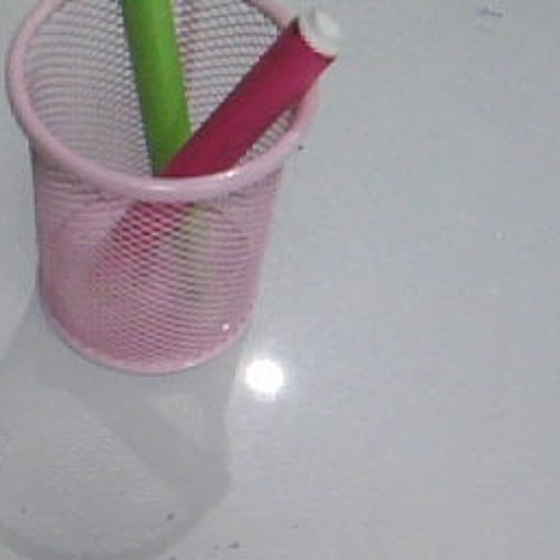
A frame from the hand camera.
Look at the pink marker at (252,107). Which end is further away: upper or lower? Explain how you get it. Ends: lower (175,186); upper (335,21)
Axis, upper to lower (right, down, forward): (-0.66, 0.53, 0.54)
Result: The lower end
